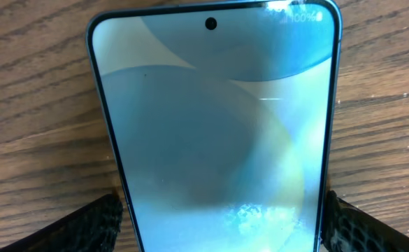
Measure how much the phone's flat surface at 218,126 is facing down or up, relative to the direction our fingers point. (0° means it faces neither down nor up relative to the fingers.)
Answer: 7 deg up
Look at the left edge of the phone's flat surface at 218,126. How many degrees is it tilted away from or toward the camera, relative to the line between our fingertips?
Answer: 1 deg toward
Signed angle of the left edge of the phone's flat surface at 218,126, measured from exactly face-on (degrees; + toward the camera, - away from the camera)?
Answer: -1
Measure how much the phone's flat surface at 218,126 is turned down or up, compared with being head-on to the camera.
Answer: 19 deg down
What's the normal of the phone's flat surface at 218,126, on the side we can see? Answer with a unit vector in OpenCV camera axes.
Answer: [-0.08, 0.33, -0.94]
